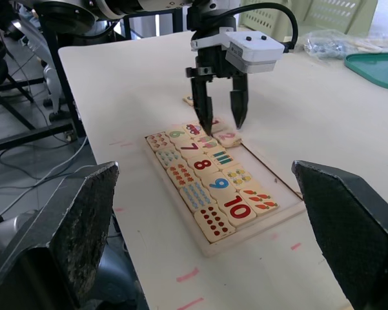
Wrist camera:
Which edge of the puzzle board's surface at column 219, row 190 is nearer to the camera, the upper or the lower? the lower edge
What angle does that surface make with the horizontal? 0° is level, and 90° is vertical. 1°
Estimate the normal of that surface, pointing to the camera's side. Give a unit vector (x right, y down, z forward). (0.01, -0.75, -0.66)
